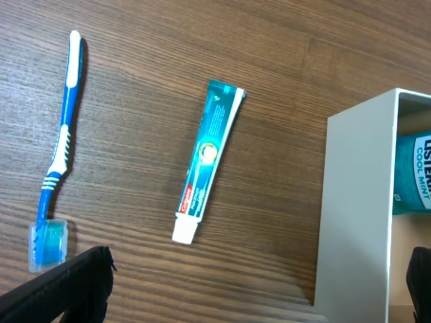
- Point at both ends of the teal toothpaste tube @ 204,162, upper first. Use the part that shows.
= 228,84 and 180,242
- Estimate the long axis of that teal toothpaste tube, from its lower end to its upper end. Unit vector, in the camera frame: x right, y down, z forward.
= (0.27, -0.94, 0.21)
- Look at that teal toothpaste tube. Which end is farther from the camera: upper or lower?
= The upper end
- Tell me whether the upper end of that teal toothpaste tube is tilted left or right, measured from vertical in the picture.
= Right
